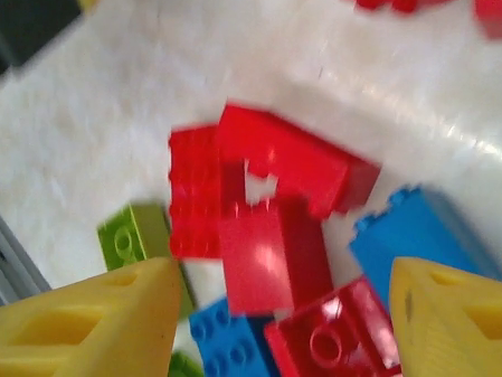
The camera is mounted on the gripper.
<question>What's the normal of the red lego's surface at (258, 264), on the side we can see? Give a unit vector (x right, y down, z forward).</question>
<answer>(-0.58, 0.04, -0.81)</answer>
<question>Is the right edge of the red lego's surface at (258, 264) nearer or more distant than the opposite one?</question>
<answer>nearer</answer>
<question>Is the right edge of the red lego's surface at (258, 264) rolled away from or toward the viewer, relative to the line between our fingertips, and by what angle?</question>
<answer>toward by 32°</answer>
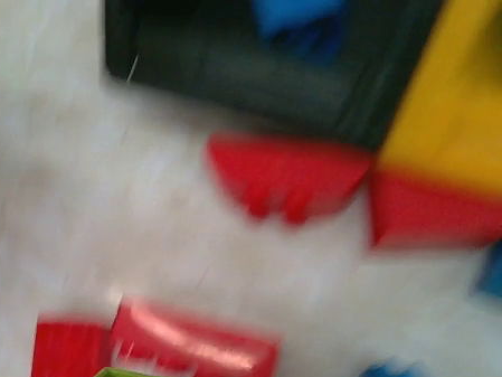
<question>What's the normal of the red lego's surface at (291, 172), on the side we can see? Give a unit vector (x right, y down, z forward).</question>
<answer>(-0.09, -0.35, -0.93)</answer>
